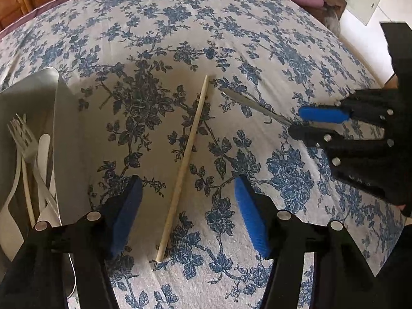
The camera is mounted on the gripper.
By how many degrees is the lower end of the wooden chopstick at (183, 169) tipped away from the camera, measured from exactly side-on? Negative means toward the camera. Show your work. Ends: lower (158, 262); upper (208, 75)
Axis, upper to lower (right, down, forward): [-0.20, 0.91, -0.35]
Result: -19
